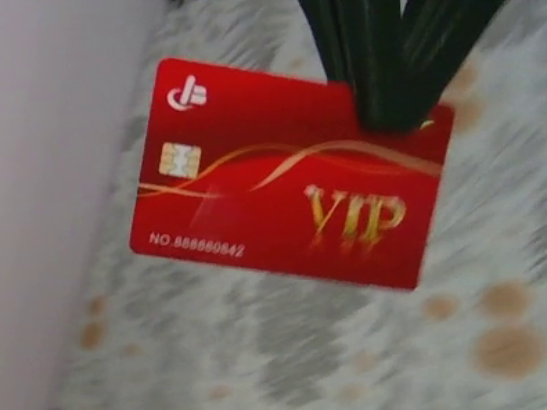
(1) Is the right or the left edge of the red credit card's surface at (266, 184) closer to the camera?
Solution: left
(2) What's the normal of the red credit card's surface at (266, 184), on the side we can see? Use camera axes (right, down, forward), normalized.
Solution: [0.45, -0.03, -0.89]
